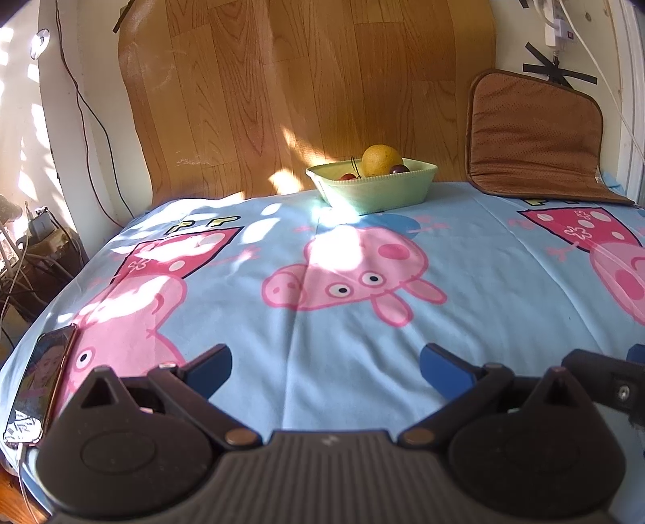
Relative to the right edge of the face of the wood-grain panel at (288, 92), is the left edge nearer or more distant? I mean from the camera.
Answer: more distant
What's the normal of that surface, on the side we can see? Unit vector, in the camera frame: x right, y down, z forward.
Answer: [-0.12, 0.55, -0.83]
